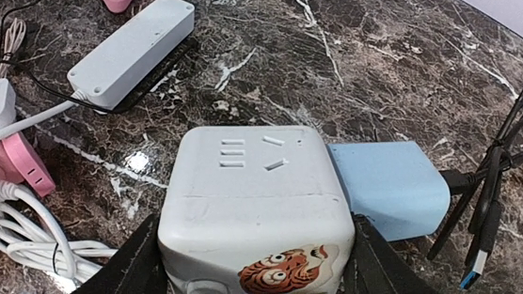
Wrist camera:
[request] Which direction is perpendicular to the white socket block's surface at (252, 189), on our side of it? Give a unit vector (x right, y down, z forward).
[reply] x=0.02, y=-0.80, z=-0.59
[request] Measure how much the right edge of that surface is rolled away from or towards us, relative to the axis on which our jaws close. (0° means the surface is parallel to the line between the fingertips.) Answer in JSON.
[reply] {"direction": "away", "degrees": 1}
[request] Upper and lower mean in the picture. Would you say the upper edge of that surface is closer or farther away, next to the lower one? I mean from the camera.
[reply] Farther away
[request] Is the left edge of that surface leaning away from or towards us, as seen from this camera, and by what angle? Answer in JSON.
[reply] {"direction": "towards", "degrees": 1}
